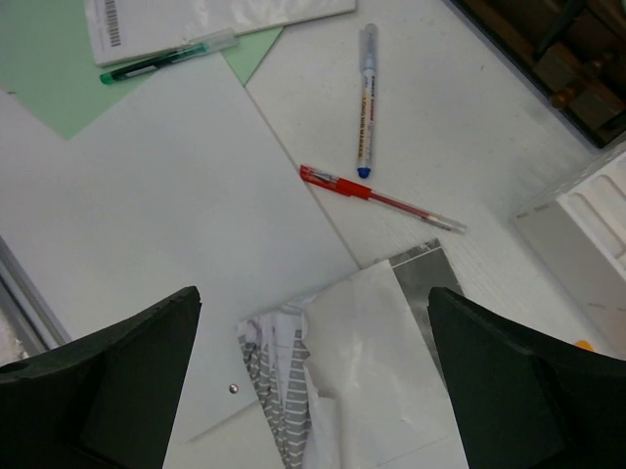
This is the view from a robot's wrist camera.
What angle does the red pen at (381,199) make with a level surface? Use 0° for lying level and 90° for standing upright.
3 degrees
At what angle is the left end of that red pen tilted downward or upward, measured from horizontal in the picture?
Up by 20 degrees
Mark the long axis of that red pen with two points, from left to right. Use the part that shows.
(299,170) and (466,229)
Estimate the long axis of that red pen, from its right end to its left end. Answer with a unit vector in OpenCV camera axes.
[-0.92, -0.35, 0.15]
